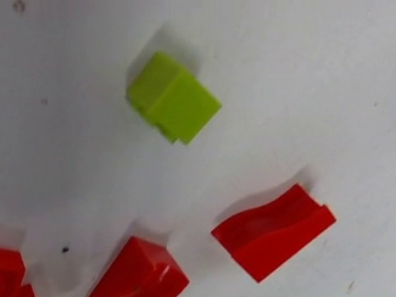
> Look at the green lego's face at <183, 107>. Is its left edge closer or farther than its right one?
closer
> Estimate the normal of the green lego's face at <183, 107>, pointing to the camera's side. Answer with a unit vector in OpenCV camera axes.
[0.32, 0.37, -0.87]
